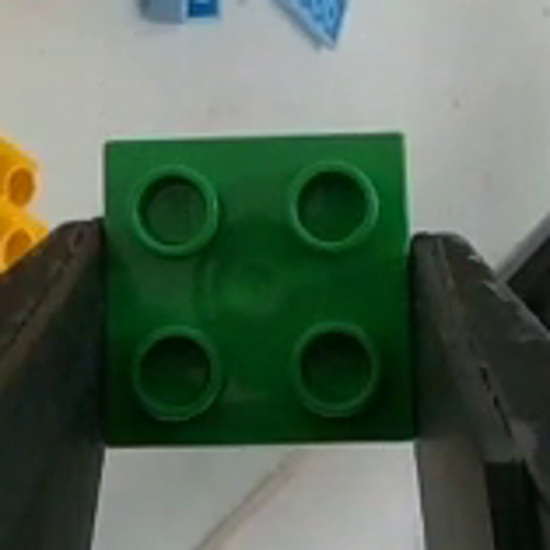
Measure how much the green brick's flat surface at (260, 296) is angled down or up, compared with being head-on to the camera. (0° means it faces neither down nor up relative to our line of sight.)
2 degrees up

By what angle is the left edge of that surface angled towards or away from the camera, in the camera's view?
2 degrees away

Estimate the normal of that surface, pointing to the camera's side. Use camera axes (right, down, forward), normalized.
[-0.02, -0.04, -1.00]

